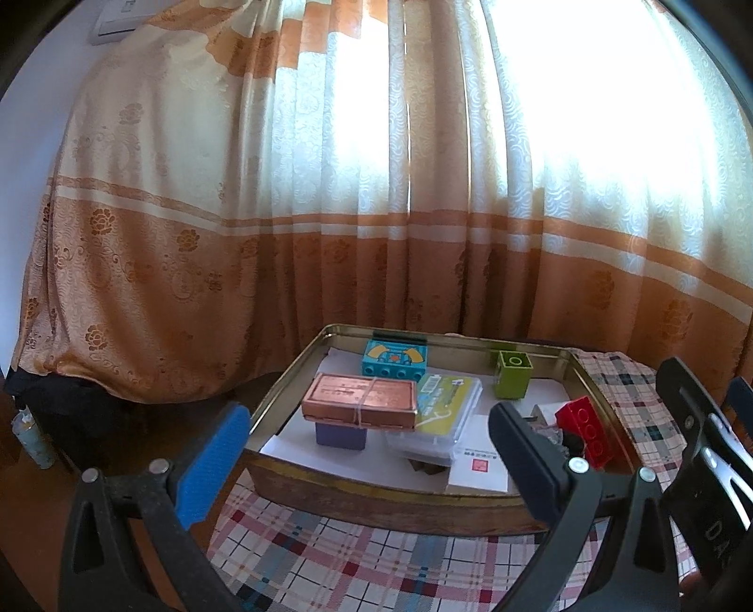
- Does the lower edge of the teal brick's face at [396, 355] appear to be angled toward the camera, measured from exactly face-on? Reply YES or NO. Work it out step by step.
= Normal (right, down, forward): (0.02, -0.89, -0.46)
Result: YES
